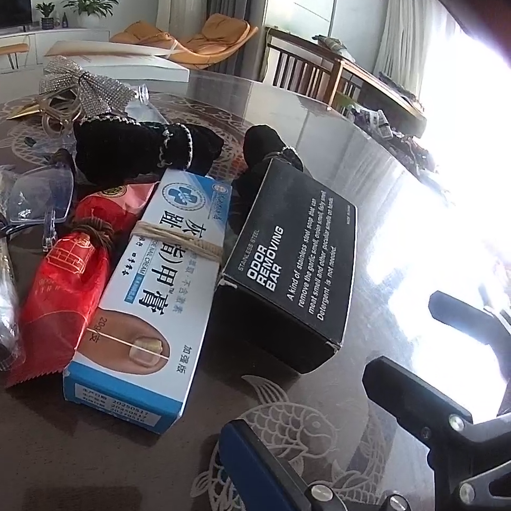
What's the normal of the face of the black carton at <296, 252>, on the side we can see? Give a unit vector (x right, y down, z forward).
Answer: [0.36, -0.59, -0.72]
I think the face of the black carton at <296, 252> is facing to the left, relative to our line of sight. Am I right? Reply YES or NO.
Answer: NO
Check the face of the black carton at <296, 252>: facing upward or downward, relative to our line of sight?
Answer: up
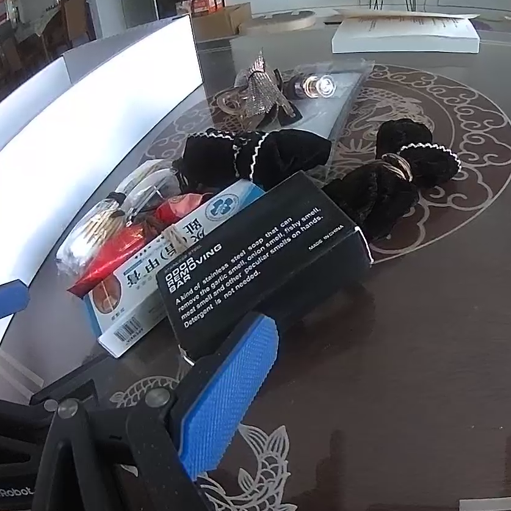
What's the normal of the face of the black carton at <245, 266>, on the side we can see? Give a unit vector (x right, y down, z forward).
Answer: [-0.43, -0.55, -0.71]
